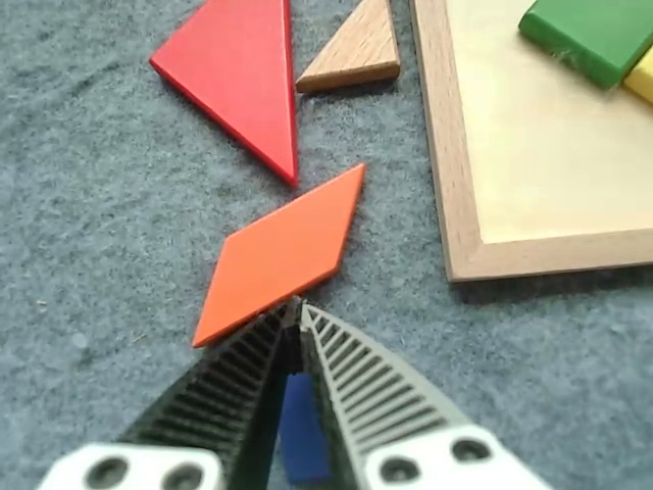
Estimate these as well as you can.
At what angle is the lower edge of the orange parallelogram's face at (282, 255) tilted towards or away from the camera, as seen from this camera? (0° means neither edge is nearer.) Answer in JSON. {"direction": "towards", "degrees": 12}
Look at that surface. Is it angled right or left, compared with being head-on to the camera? Left
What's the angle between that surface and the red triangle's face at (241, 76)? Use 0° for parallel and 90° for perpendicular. 1°
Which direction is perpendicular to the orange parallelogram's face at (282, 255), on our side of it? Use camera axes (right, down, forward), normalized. (-0.11, -0.22, -0.97)
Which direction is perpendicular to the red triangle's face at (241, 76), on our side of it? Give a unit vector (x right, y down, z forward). (-0.10, -0.22, -0.97)
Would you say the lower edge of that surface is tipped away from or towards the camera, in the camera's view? Towards
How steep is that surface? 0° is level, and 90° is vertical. 2°
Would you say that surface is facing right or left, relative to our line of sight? Left
